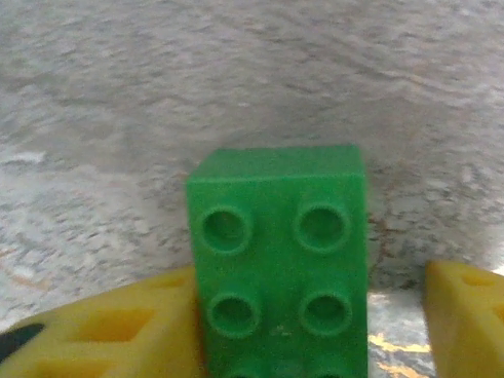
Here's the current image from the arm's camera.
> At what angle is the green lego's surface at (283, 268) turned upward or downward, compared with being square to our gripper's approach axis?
15° upward
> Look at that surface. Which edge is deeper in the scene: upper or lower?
the lower edge
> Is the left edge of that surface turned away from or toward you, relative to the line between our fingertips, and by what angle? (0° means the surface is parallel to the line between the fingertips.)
2° toward me
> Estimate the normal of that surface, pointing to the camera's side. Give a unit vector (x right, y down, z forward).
x=-0.13, y=0.32, z=-0.94
